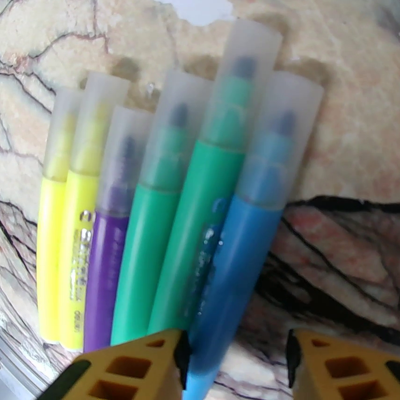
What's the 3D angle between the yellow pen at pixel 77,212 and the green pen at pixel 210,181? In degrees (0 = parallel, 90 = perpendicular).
3°
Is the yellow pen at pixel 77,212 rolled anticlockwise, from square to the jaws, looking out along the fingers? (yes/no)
no
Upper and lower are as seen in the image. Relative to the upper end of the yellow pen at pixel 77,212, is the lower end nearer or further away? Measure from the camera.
further away
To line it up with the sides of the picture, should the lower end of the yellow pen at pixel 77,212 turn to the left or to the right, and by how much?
turn it 7° right
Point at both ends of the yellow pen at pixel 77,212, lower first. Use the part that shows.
71,350 and 106,74
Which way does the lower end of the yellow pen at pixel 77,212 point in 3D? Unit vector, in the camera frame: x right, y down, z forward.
x=-0.26, y=0.93, z=0.28
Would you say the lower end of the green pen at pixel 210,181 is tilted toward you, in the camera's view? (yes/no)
no
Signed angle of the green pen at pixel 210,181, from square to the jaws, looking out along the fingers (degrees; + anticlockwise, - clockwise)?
-18
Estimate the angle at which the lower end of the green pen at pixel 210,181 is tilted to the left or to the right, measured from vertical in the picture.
16° left
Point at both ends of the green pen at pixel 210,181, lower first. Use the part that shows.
167,338 and 258,23
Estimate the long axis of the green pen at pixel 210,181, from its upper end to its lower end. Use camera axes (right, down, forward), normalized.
x=-0.27, y=0.94, z=0.23
